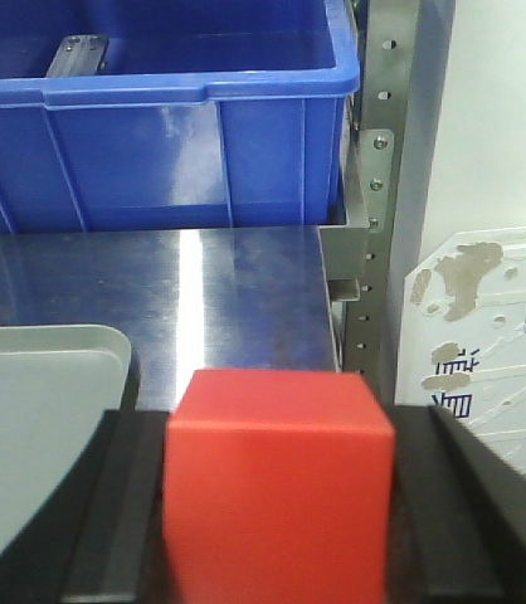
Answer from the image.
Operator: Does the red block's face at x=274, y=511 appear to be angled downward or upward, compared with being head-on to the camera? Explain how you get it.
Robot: Normal (right, down, forward): (0.03, 0.25, -0.97)
Result: down
